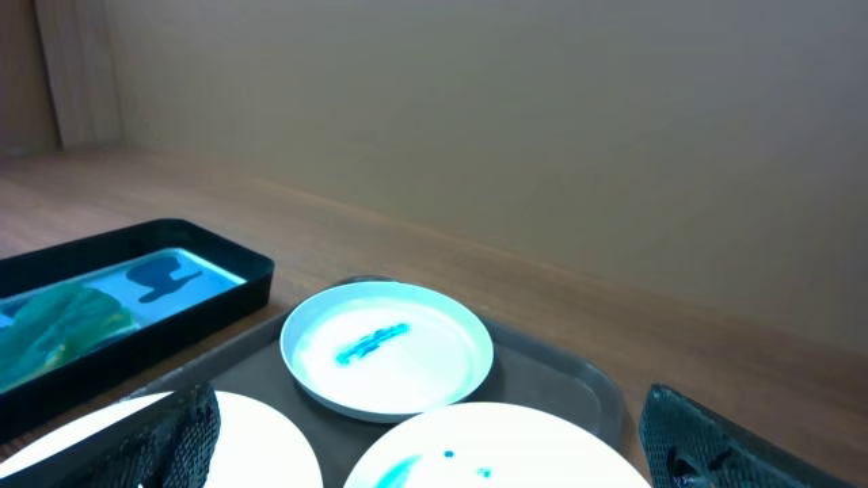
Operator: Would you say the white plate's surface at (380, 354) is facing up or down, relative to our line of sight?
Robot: up
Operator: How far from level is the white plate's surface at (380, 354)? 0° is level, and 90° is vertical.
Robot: 4 degrees
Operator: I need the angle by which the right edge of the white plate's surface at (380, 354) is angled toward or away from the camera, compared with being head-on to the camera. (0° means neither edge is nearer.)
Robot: 4 degrees away from the camera
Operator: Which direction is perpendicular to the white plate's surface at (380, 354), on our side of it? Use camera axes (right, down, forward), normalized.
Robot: [0.12, -0.88, -0.46]
